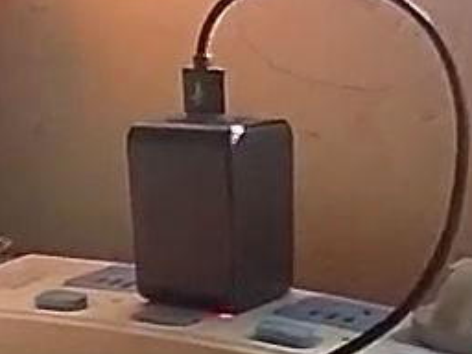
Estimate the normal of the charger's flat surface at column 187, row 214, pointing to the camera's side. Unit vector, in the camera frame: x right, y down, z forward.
x=-0.44, y=0.18, z=-0.88

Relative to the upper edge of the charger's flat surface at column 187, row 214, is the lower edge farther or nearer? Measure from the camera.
farther

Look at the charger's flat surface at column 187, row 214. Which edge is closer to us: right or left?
right

